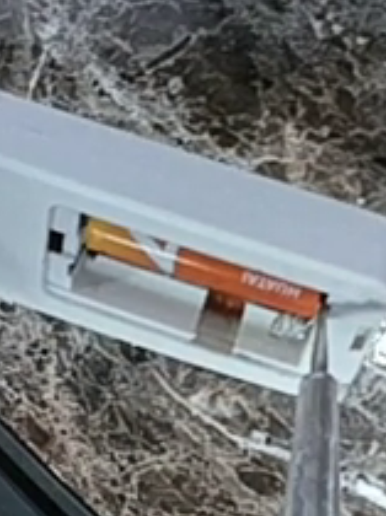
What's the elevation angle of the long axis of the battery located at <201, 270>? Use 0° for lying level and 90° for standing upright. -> 23 degrees
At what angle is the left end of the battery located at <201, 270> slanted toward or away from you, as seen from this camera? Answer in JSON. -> {"direction": "away", "degrees": 3}
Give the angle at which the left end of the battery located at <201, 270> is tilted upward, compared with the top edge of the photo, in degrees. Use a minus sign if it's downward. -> 18
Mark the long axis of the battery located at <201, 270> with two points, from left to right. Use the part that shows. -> <81, 231> and <322, 308>
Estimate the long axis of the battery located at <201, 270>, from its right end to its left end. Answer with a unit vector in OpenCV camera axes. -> (-0.95, -0.30, 0.07)
